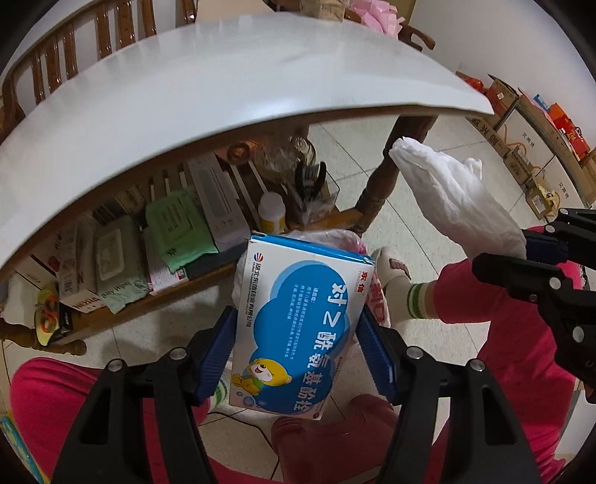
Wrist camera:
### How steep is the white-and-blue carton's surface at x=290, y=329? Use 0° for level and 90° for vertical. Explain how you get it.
Normal (right, down, forward): x=-0.01, y=0.09, z=-1.00
Up: x=0.11, y=-0.40, z=-0.91
Result: 30°.

